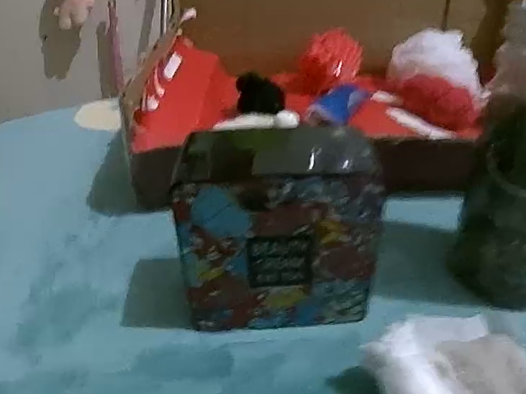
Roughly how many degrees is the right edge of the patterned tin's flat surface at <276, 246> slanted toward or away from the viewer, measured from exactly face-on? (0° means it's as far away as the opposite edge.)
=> 5 deg away from the viewer
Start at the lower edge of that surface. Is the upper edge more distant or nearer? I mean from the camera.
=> nearer
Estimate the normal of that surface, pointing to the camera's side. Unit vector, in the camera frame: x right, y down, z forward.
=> x=0.04, y=0.51, z=-0.86
